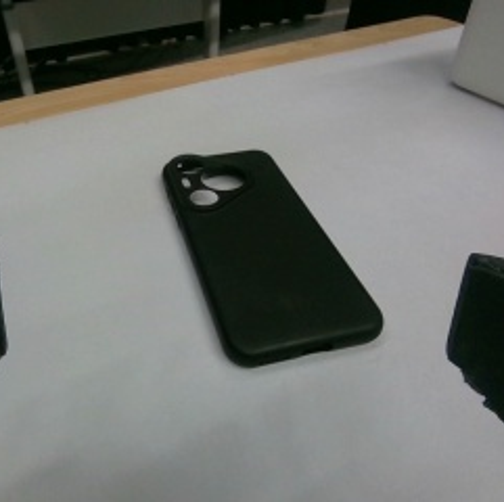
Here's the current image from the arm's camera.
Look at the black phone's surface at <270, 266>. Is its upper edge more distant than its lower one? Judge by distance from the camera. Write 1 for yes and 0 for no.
1
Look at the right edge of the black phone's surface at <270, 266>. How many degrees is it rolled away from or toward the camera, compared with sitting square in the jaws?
1 deg toward the camera
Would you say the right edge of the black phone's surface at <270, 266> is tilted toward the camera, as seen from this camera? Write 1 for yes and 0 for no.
0
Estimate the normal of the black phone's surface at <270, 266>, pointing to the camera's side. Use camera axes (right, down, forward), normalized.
[0.09, -0.73, -0.68]
